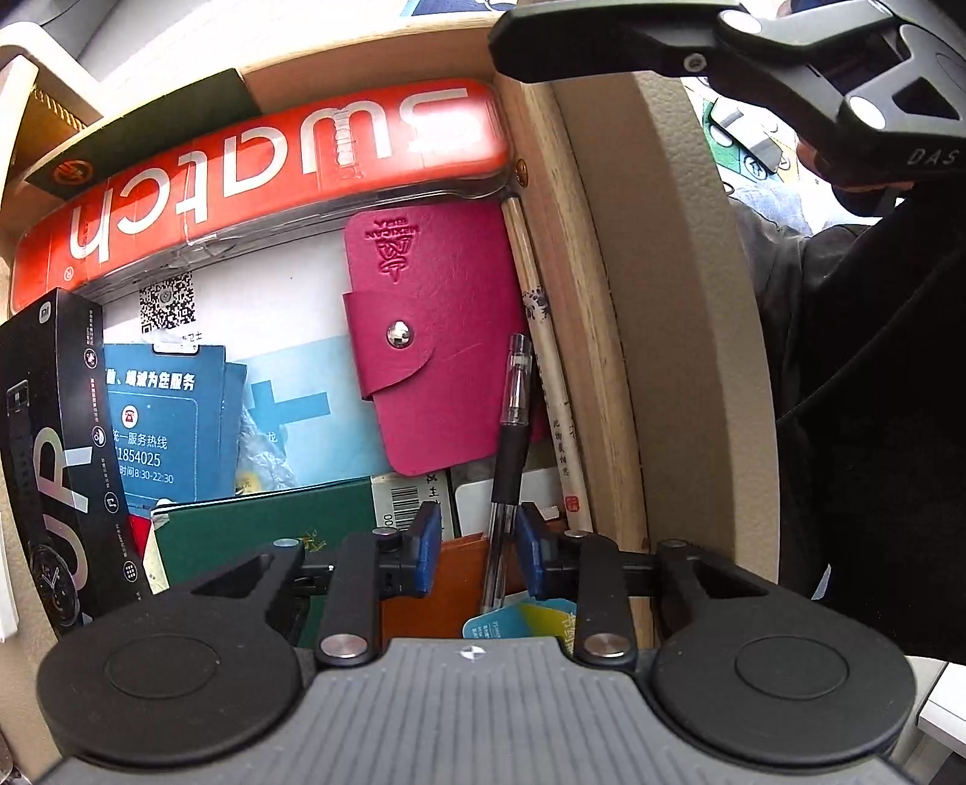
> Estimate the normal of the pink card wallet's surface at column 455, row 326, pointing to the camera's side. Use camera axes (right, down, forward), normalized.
x=0.31, y=-0.06, z=-0.95
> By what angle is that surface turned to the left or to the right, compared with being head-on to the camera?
15° to the right
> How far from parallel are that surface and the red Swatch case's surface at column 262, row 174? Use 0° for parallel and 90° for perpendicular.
11°
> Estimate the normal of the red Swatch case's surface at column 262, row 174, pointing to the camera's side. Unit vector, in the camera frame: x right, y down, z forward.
x=0.13, y=0.01, z=-0.99
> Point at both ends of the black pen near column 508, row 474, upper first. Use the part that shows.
column 526, row 334 and column 487, row 614
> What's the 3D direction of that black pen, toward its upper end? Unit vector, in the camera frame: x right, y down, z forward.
x=0.13, y=-0.99, z=0.11
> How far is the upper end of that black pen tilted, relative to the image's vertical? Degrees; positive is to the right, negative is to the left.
8
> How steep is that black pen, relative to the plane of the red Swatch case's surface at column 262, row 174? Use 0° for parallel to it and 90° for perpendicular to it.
6°
